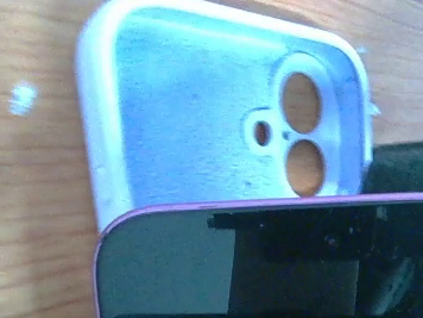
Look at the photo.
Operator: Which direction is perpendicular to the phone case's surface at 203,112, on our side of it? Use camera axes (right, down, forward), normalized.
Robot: x=0.56, y=-0.07, z=-0.82
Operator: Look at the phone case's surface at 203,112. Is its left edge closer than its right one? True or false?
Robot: true
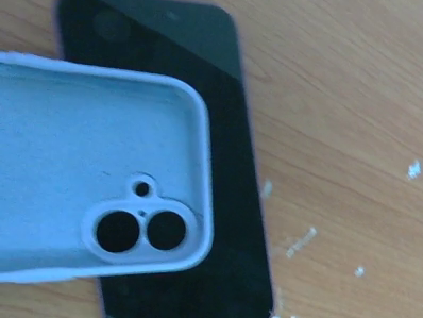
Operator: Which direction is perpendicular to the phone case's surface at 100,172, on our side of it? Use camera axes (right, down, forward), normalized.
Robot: x=0.20, y=-0.18, z=-0.96
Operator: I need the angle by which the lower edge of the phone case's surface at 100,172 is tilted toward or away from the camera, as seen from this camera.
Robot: toward by 8°
